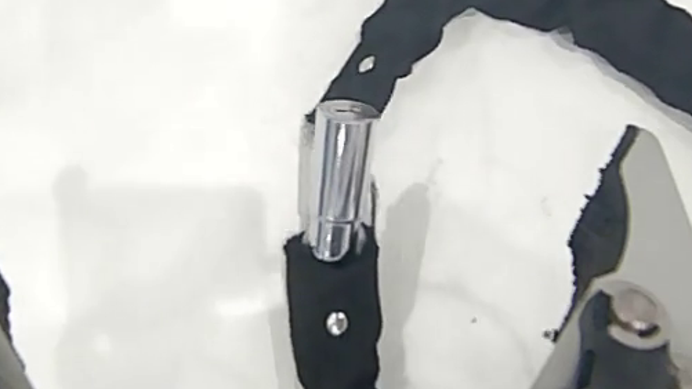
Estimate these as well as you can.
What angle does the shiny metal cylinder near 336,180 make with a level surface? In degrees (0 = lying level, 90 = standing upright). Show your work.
Ends: upper 342,100; lower 330,261
Axis, lower to upper (right, down, forward): [0.08, -0.98, -0.18]
Up: [0.13, -0.07, -0.99]
Result: 15°
